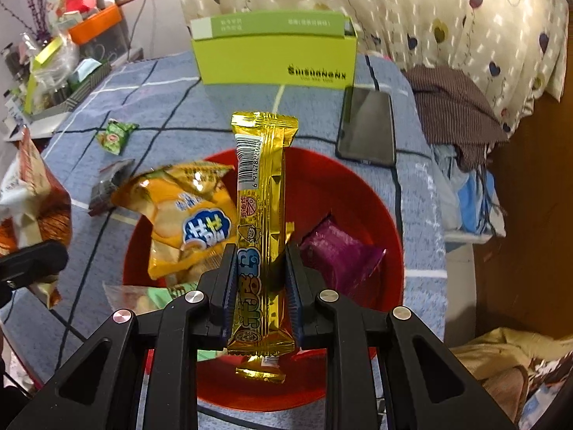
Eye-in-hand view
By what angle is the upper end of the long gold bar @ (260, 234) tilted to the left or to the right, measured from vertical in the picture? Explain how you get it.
Ends: upper (260, 111); lower (260, 356)
Result: 0 deg

